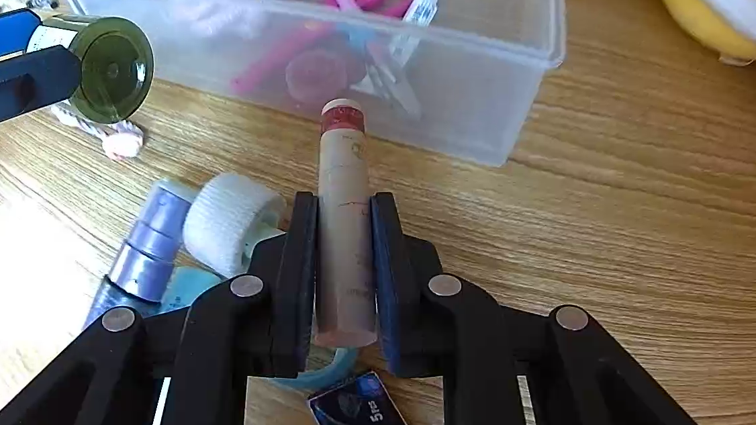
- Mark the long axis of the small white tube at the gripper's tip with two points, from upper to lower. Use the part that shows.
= column 342, row 99 and column 345, row 347
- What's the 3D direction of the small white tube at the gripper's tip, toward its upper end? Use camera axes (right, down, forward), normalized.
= x=-0.07, y=-0.80, z=0.59
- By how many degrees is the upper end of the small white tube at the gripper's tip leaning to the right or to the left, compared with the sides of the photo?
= left by 1 deg
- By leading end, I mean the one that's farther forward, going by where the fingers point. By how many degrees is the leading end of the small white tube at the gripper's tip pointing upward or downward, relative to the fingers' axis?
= up by 24 deg
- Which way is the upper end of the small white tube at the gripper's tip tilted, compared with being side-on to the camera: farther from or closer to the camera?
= farther
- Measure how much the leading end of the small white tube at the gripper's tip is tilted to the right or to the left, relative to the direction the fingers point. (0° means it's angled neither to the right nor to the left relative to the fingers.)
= 0 deg
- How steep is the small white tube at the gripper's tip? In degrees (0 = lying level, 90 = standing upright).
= 11 deg
